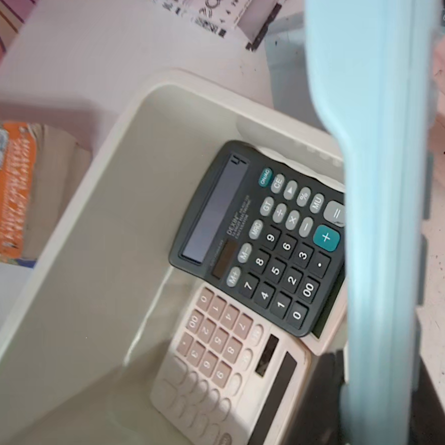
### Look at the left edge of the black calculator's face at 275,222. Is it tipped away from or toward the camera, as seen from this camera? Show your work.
Normal (right, down, forward): x=-0.51, y=-0.06, z=-0.86
Result: away from the camera

